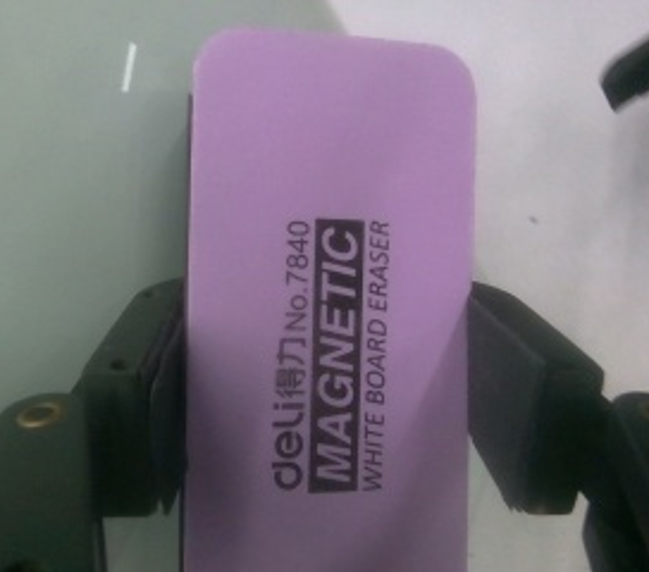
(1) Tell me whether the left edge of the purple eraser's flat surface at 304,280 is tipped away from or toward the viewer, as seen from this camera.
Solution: Toward.
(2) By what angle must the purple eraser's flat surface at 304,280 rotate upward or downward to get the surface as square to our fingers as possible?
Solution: Turn it 22° down.
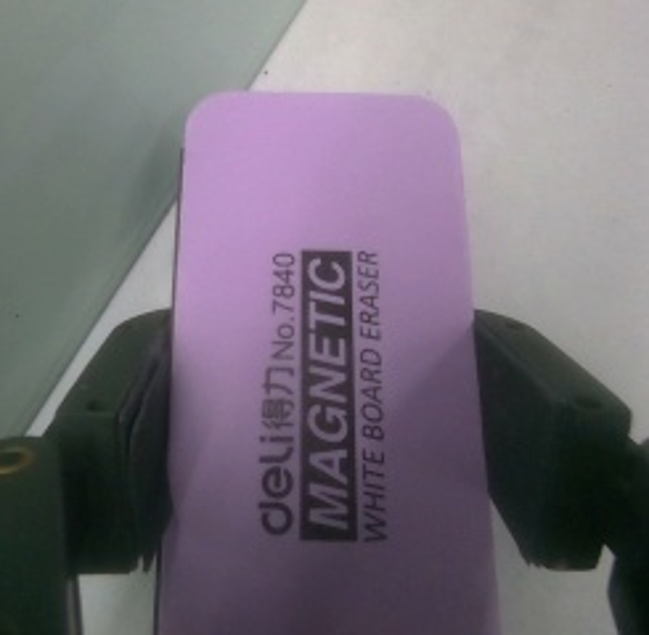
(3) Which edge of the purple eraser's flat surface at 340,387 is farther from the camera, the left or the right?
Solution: Right.
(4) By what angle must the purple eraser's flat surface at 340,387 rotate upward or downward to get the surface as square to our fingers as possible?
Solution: Turn it 32° down.
